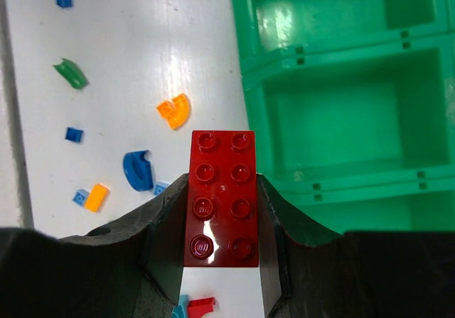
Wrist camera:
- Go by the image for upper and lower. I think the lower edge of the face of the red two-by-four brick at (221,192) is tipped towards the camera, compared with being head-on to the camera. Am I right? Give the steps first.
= Normal (right, down, forward): [-0.05, -0.41, -0.91]
Result: yes
